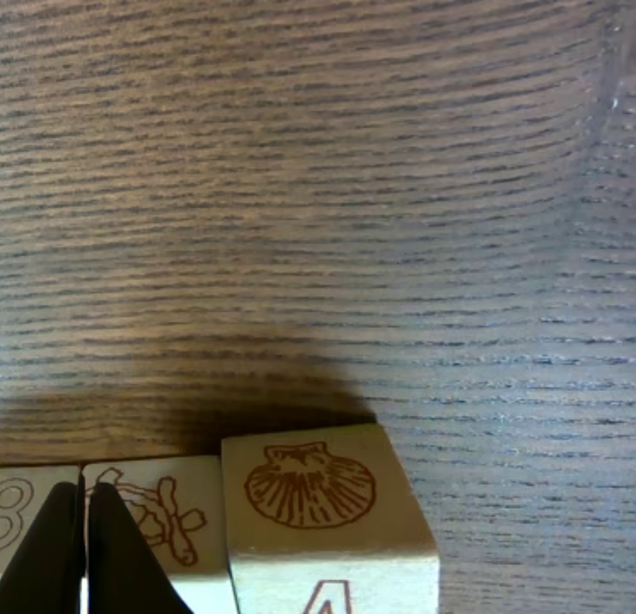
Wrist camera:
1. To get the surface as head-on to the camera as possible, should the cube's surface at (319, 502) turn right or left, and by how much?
0 degrees
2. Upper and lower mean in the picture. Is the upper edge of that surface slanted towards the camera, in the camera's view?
no
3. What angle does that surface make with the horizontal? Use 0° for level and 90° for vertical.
87 degrees
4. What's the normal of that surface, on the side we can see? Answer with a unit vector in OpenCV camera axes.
x=-0.05, y=-0.90, z=-0.44
